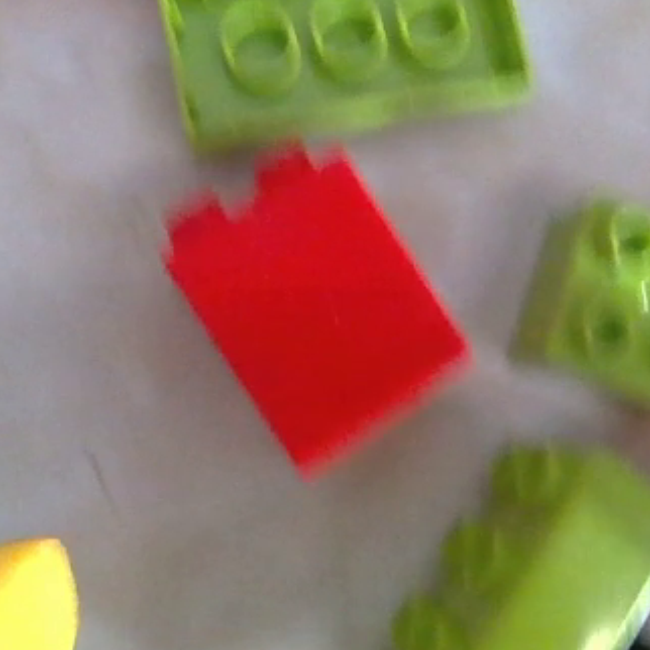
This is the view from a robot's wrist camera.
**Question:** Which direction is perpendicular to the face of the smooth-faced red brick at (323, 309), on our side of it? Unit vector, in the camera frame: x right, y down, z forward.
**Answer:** [0.09, -0.06, -0.99]

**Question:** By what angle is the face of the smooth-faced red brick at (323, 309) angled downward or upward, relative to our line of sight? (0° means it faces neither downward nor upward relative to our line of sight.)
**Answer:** upward by 5 deg

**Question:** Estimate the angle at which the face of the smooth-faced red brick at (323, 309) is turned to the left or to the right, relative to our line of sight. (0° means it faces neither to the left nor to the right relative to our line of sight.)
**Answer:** to the right by 5 deg

